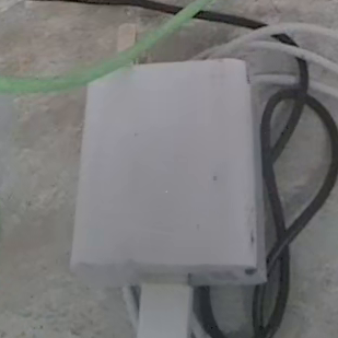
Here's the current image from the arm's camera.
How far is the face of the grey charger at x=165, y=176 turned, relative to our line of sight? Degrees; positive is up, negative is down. 14
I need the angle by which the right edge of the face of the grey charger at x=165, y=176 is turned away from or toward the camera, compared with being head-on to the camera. 11° toward.
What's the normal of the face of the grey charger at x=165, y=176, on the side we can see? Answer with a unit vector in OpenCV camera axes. x=-0.19, y=-0.25, z=-0.95
